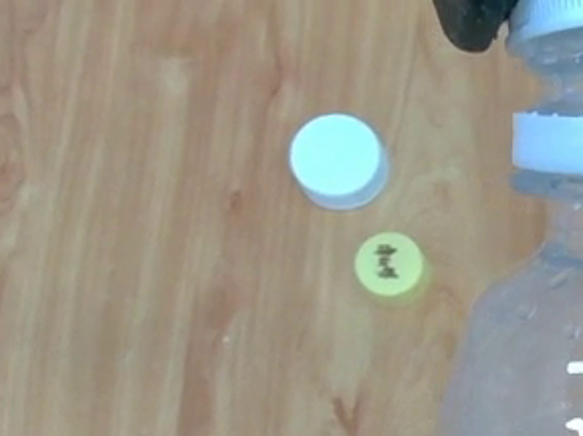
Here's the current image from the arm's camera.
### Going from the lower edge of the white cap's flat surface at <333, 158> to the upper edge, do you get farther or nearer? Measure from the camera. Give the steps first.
Normal (right, down, forward): [-0.30, -0.39, -0.87]
Result: Farther.

